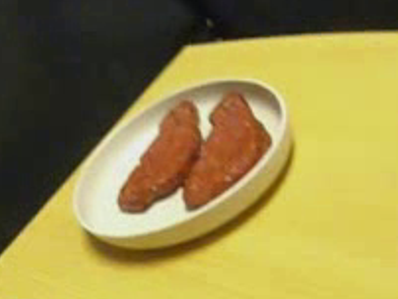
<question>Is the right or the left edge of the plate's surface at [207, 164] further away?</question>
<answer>The left edge</answer>
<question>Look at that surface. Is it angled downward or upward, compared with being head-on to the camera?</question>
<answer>Upward</answer>
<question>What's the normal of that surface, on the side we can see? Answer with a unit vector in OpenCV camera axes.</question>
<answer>[-0.41, -0.79, -0.46]</answer>
